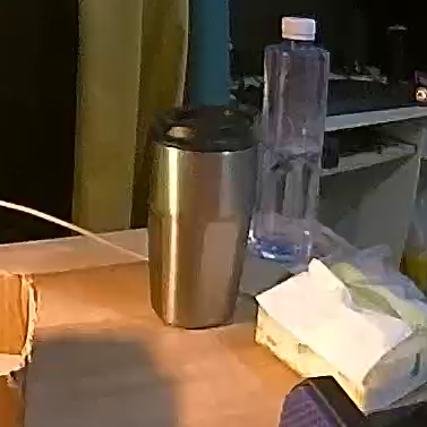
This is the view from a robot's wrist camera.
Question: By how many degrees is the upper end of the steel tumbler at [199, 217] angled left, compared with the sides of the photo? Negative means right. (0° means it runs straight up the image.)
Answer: -2

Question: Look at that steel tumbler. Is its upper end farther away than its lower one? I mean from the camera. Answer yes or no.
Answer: no

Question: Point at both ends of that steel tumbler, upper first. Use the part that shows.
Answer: [200, 106] and [193, 327]

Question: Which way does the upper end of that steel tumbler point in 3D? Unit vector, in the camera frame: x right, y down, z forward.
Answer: [0.03, -0.92, -0.40]

